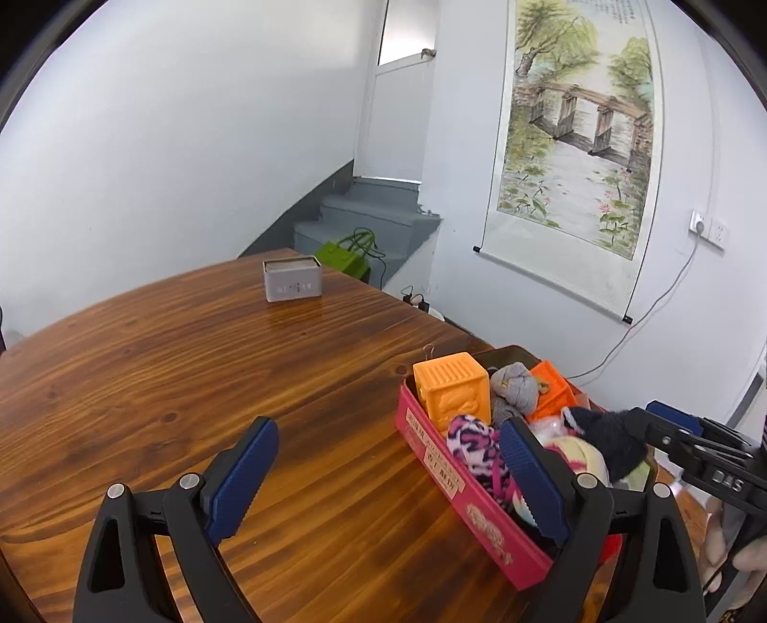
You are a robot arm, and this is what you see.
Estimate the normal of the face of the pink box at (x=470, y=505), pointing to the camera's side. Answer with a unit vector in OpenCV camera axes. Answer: [-0.90, 0.17, -0.40]
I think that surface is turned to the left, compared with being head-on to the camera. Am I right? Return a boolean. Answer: true
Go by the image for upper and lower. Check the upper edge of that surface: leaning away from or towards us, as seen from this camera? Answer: towards
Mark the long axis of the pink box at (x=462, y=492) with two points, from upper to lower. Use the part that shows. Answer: (x=389, y=394) and (x=537, y=584)
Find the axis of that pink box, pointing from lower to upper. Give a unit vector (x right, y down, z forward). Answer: [-0.43, -0.42, 0.80]
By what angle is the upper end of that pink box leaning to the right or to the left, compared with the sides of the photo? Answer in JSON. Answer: {"direction": "left", "degrees": 38}
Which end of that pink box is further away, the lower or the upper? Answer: the upper end
